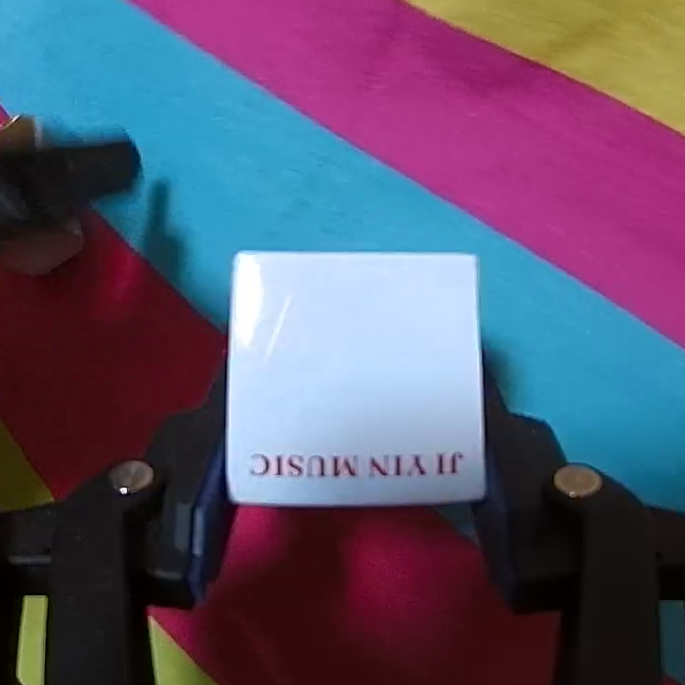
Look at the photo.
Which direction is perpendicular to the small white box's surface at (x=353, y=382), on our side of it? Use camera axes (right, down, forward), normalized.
x=-0.02, y=-0.14, z=-0.99
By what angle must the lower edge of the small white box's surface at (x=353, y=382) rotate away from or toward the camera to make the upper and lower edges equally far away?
turn it 4 deg away from the camera
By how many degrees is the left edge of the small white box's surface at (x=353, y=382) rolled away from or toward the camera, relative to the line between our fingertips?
0 deg
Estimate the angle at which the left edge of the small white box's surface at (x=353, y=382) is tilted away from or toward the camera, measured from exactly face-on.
0 deg
